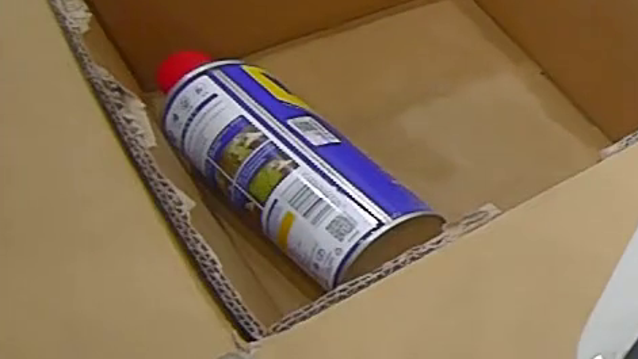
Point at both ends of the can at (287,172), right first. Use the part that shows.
(399,267) and (164,60)

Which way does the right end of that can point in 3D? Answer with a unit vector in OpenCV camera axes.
x=0.53, y=0.54, z=-0.66

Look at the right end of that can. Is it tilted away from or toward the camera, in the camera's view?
toward

